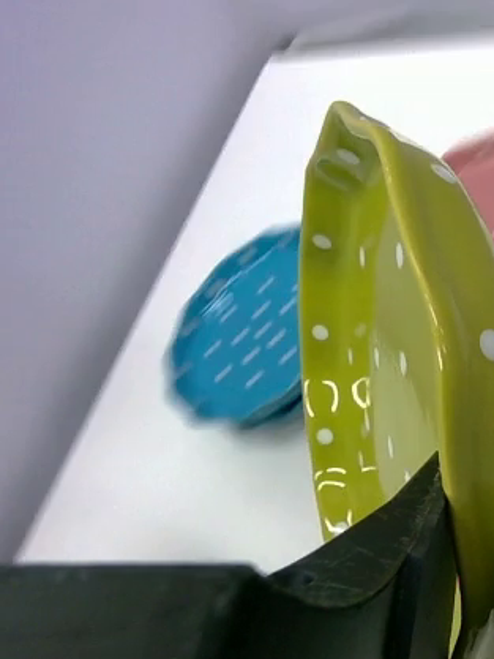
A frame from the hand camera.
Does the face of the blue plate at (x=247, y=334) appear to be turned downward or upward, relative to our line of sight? up
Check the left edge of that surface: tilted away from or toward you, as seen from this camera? away
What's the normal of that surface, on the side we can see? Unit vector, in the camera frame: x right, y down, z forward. (-0.67, -0.45, -0.59)
